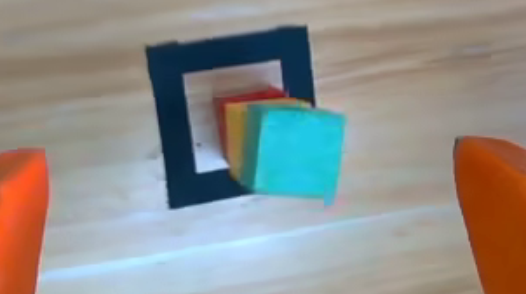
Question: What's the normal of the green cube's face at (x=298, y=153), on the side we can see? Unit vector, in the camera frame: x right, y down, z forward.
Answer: [0.24, 0.18, -0.95]

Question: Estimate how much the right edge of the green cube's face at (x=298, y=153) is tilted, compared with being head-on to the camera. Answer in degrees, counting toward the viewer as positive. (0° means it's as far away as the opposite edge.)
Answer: -17

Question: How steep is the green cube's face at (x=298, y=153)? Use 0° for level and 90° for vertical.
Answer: 4°

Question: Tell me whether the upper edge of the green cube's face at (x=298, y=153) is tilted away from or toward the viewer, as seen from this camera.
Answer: toward the viewer

